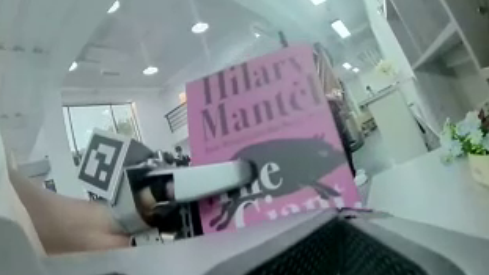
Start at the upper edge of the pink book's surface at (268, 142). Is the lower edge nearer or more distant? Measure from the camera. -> Nearer.
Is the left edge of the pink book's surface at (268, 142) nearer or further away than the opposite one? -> Further away.
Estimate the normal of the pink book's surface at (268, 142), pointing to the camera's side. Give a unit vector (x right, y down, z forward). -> (-0.40, -0.20, -0.89)
